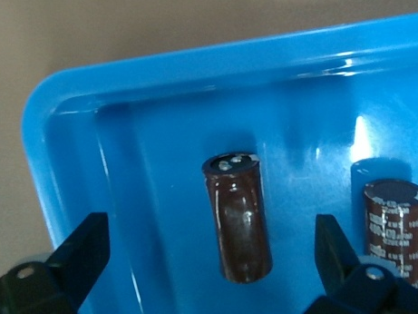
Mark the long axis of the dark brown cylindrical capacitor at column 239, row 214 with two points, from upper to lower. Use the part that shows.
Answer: column 229, row 153 and column 249, row 282
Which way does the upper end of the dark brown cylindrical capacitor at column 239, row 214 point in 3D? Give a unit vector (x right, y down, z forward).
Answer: (-0.16, -0.94, -0.29)
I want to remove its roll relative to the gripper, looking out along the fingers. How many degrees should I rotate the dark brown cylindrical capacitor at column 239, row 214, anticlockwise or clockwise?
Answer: turn it 7° clockwise
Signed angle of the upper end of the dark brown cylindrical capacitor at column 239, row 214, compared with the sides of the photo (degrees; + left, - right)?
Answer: 9
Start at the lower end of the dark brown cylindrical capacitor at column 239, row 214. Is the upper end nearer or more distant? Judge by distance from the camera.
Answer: nearer
